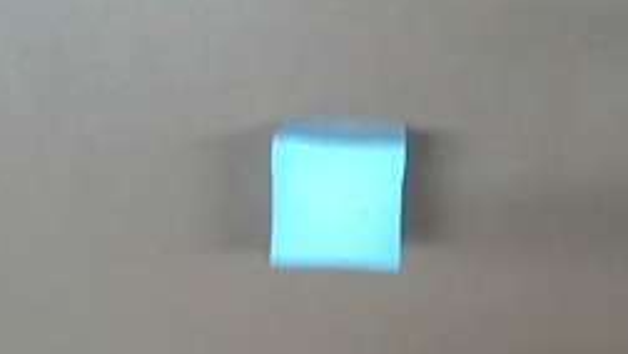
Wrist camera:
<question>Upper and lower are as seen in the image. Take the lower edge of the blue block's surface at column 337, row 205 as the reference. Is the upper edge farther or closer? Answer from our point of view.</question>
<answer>closer</answer>
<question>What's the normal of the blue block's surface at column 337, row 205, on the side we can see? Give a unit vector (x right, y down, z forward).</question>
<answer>[-0.02, 0.15, -0.99]</answer>
